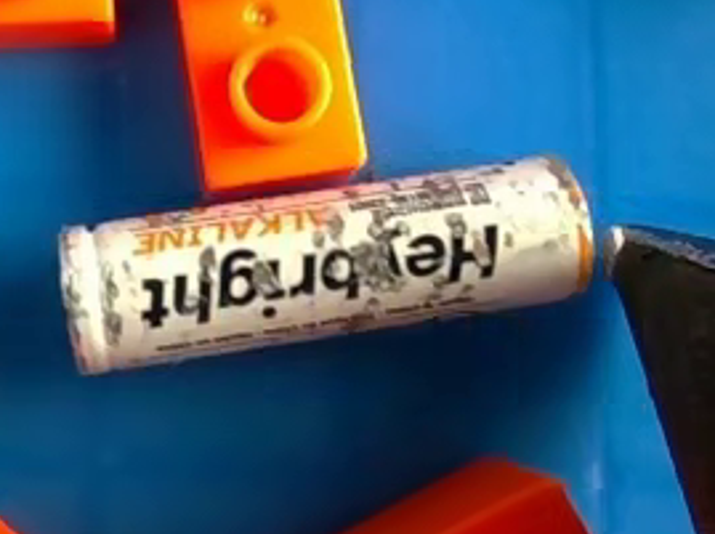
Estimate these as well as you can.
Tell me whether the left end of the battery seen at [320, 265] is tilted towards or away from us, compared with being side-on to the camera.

towards

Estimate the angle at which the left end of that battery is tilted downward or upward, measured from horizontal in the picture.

9 deg down

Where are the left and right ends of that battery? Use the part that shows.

[64, 307] and [590, 220]

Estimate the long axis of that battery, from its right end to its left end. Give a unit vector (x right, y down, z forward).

[-0.96, 0.17, -0.21]

